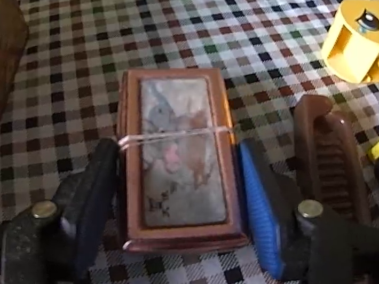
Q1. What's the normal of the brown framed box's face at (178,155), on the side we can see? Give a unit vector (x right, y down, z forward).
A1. [0.11, -0.42, -0.90]

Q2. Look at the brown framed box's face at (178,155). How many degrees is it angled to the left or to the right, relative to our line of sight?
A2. 5° right.

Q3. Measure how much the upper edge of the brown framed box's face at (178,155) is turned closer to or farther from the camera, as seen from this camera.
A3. 22° farther.

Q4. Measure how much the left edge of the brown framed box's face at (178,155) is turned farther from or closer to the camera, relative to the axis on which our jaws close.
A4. 4° closer.

